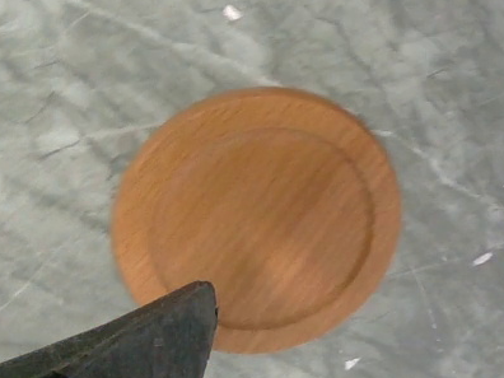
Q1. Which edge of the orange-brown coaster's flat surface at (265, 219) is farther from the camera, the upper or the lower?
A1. lower

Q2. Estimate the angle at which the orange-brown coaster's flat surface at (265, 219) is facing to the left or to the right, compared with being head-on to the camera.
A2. right by 12°

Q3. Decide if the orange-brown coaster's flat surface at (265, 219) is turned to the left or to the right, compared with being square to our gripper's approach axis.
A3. right

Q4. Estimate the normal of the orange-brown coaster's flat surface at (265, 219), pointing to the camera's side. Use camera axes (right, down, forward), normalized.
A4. [0.16, 0.36, -0.92]

